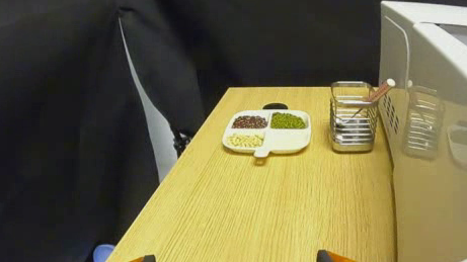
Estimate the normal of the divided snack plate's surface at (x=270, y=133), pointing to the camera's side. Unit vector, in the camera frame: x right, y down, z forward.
[-0.10, -0.85, -0.51]
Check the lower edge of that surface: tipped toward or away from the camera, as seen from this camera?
Toward.
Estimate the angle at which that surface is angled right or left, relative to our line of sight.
Left by 4°.
